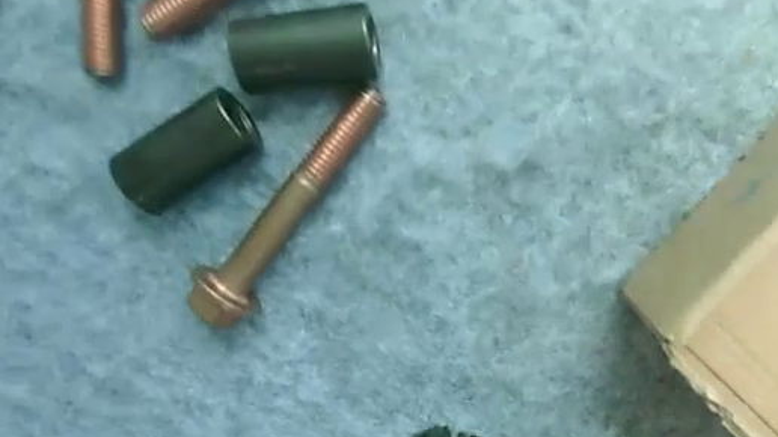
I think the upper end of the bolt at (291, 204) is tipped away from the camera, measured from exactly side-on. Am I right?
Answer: no
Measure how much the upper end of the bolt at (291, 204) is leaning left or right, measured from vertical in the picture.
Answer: 38° right
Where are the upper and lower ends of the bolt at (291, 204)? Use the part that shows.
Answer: (378, 92) and (200, 318)
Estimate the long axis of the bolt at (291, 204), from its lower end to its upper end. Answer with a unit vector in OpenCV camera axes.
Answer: [0.63, -0.77, -0.09]
